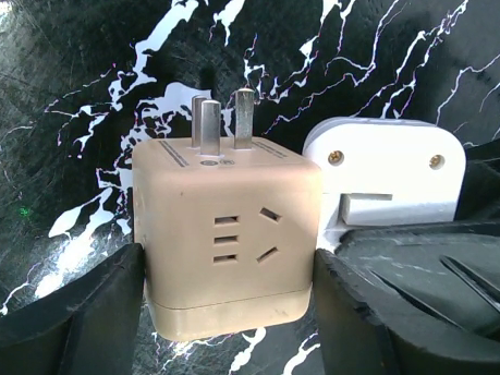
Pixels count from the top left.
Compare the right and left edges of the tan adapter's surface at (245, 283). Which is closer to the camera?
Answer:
left
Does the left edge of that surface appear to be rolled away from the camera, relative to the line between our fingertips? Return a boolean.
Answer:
false
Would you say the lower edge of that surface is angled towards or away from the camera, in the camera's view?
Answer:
away
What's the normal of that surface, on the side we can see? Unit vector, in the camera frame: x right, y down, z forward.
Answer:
[0.35, 0.28, -0.89]
